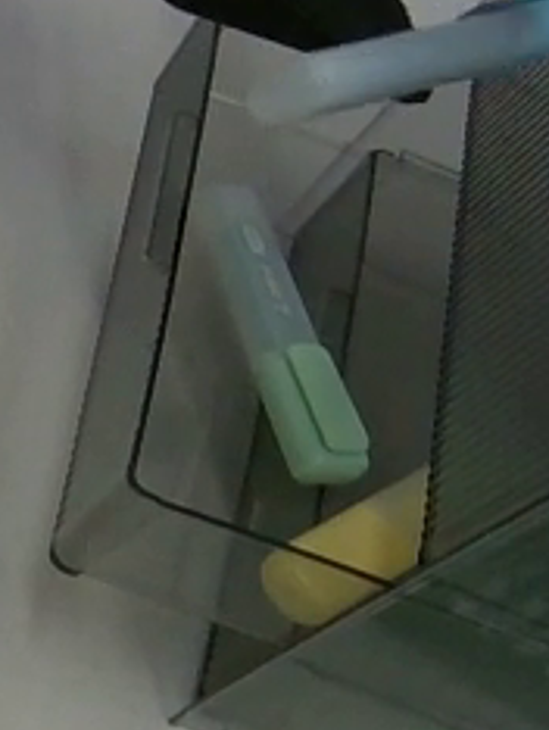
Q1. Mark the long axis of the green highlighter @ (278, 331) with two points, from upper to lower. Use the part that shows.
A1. (217, 181) and (339, 484)

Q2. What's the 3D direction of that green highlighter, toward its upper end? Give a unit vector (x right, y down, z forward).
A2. x=-0.30, y=-0.81, z=0.51

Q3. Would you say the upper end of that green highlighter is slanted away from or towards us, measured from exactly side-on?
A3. Away.

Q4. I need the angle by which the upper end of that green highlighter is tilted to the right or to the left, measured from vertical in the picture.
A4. 22 degrees left.

